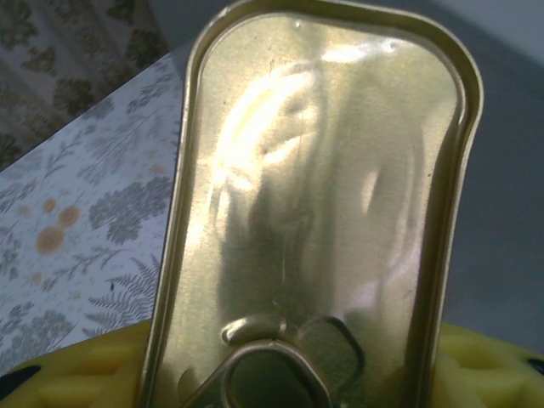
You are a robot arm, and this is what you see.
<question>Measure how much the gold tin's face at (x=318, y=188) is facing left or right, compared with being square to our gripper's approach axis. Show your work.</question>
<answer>Normal (right, down, forward): (-0.01, -0.09, -1.00)
Fingers: (0.01, -0.44, 0.90)
Result: 1° right</answer>
